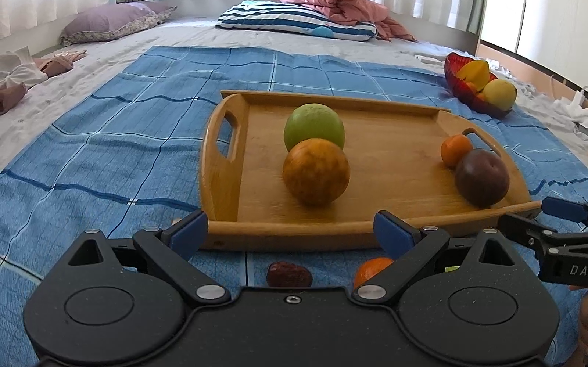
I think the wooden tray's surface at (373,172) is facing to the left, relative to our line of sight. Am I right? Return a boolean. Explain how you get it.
Normal (right, down, forward): [0.10, -0.76, -0.64]
Result: False
